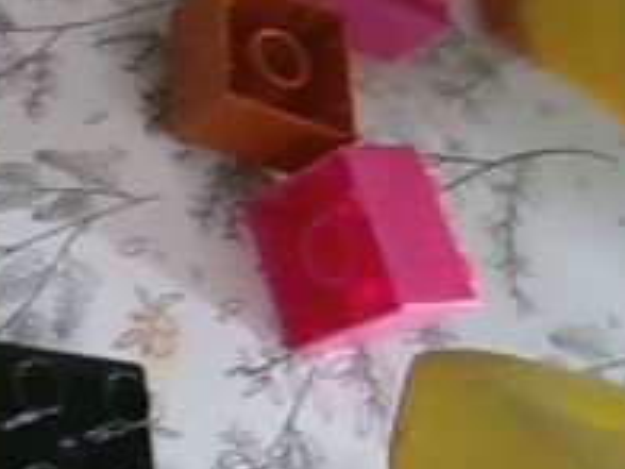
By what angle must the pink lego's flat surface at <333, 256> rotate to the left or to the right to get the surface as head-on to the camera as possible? Turn it 46 degrees right
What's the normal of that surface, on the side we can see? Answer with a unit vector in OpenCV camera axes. (-0.73, 0.03, -0.68)
